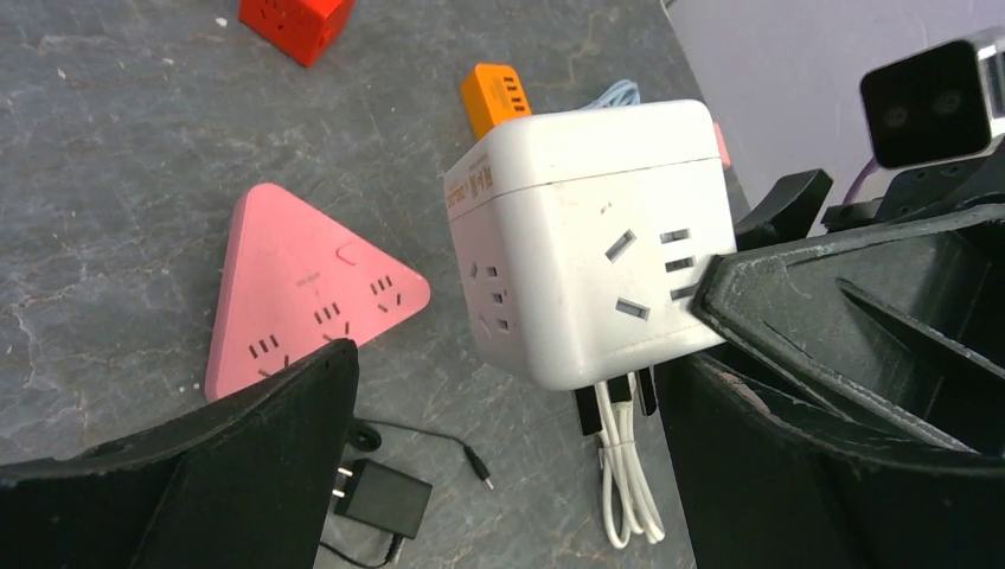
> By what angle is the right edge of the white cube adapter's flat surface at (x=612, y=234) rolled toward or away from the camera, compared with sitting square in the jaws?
15 deg away from the camera.
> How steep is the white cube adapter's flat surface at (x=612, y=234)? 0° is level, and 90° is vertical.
27 deg.
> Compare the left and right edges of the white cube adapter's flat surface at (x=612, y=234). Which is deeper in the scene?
The right edge.
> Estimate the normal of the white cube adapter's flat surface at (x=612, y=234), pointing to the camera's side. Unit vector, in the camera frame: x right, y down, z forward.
(0.24, 0.01, -0.97)
